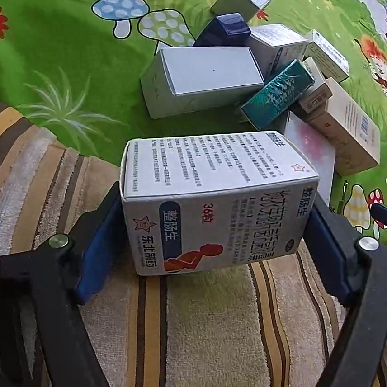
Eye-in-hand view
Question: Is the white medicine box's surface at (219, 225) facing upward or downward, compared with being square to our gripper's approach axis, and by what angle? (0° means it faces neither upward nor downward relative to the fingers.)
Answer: 5 degrees down

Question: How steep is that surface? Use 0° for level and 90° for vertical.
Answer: 47 degrees

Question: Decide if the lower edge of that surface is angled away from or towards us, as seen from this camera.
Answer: away

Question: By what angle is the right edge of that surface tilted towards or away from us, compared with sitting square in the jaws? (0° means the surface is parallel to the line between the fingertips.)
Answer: 12 degrees away

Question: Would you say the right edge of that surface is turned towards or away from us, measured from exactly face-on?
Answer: away

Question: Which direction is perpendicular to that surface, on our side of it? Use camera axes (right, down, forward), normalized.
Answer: (0.16, 0.59, -0.79)

